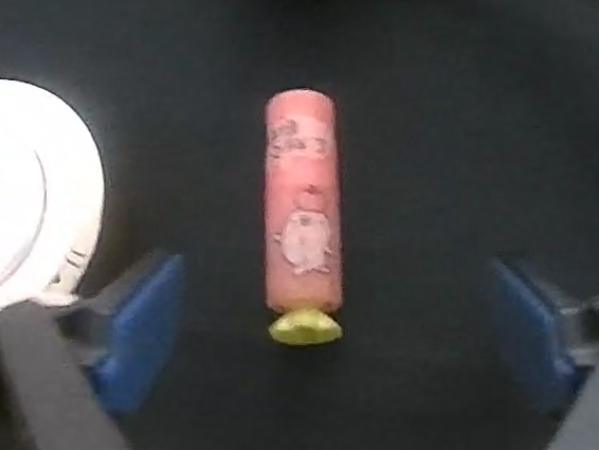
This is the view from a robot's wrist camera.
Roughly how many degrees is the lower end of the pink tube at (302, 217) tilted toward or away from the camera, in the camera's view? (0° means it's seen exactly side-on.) 23 degrees toward the camera
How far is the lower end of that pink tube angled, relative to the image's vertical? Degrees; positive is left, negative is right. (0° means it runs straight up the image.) -2
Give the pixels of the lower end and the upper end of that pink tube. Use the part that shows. (307, 344) and (299, 90)
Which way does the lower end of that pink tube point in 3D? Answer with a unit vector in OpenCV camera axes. (0.02, 0.93, -0.38)
